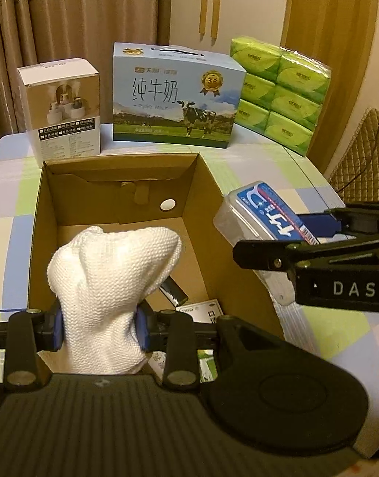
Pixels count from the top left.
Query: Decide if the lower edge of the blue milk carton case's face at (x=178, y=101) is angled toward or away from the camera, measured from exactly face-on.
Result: Away.
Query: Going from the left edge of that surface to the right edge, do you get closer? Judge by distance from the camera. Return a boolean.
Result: False
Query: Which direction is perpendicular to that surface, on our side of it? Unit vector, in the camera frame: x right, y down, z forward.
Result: [0.14, 0.78, -0.61]
